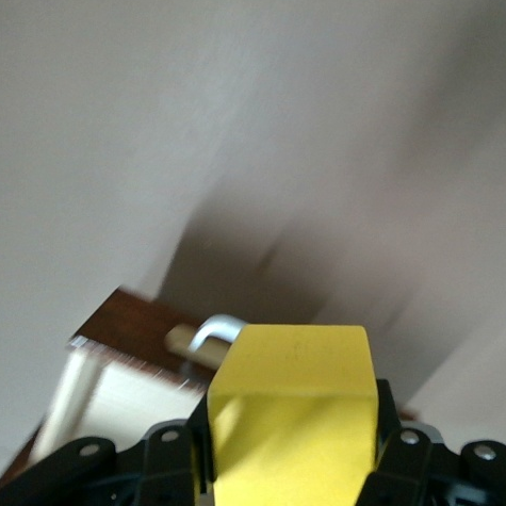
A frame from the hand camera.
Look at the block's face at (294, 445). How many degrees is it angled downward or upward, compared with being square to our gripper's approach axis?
0°
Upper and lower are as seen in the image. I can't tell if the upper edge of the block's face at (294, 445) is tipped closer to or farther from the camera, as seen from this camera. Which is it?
closer
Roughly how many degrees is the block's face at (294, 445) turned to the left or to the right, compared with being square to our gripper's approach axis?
0°
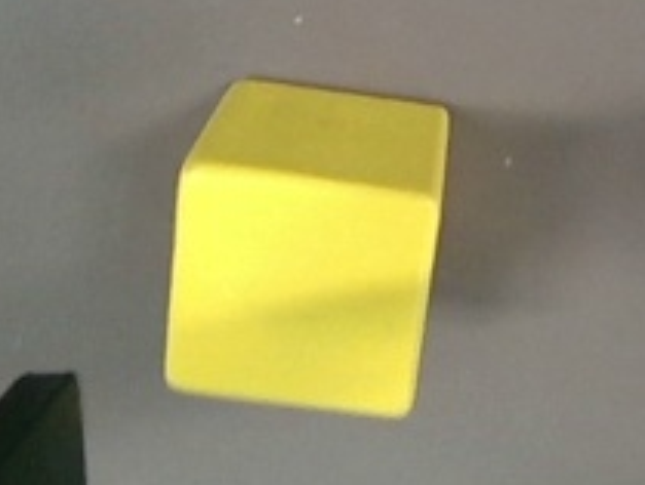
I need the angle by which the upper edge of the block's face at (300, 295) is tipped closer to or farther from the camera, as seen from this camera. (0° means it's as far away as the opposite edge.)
28° closer
